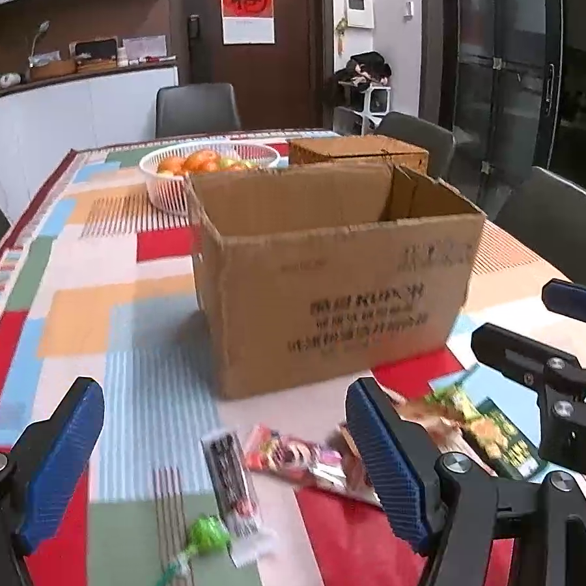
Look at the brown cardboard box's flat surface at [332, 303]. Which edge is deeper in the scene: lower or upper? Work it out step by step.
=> Normal (right, down, forward): x=0.32, y=0.56, z=-0.76
Result: The lower edge.
